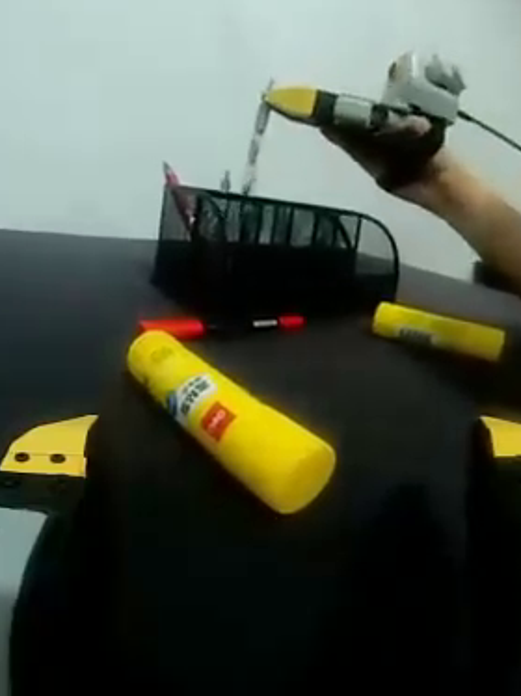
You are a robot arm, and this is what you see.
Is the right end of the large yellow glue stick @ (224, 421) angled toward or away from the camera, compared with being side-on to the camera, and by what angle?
toward by 45°
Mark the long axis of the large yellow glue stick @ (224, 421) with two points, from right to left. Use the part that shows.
(318, 494) and (137, 339)
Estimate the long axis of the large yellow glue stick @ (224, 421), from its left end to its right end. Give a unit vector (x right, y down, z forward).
(0.63, 0.38, -0.68)
